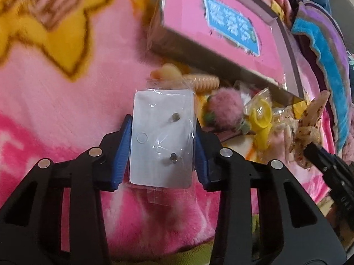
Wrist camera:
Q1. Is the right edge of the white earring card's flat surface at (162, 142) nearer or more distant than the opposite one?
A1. Nearer

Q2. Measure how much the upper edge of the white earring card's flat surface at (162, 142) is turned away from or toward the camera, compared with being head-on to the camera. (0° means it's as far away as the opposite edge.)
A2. 0°

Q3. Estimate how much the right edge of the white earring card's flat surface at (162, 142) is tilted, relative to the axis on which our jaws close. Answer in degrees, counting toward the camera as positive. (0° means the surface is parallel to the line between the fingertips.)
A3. 15

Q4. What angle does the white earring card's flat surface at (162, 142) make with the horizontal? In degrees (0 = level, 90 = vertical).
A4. 39°

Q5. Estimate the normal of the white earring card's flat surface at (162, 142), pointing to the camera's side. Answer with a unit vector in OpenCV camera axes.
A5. x=-0.15, y=-0.04, z=-0.99

